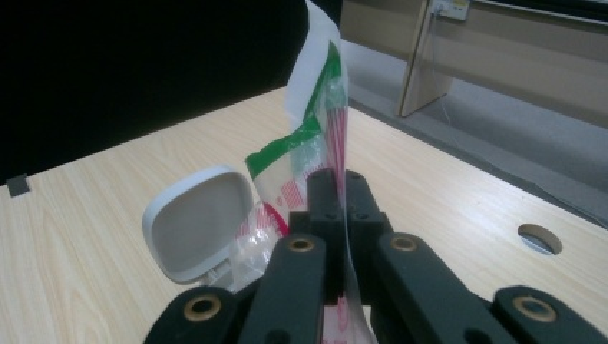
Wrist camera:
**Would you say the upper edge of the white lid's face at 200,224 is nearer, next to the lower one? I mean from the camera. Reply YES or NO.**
YES

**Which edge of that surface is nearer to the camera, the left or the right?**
Left.

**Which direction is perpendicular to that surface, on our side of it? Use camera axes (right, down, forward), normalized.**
(0.75, 0.46, -0.48)

